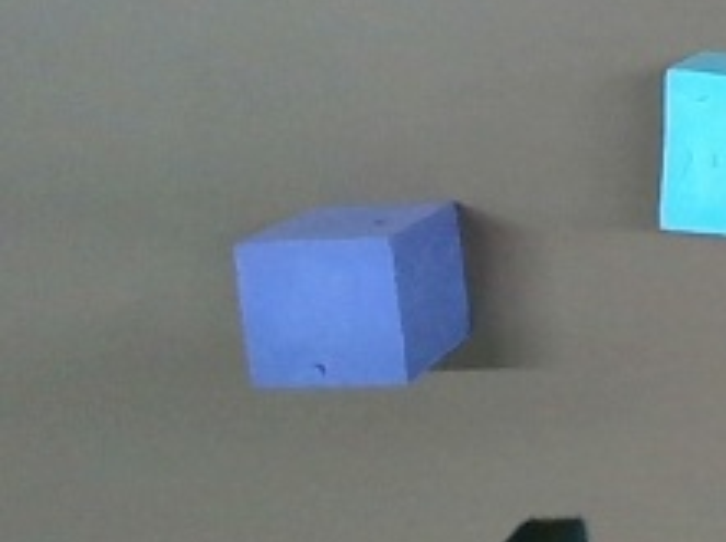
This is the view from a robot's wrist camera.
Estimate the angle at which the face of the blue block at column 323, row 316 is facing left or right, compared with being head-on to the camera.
29 deg left
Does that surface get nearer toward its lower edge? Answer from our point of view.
No
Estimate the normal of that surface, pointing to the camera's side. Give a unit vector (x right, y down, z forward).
(-0.45, 0.26, -0.85)
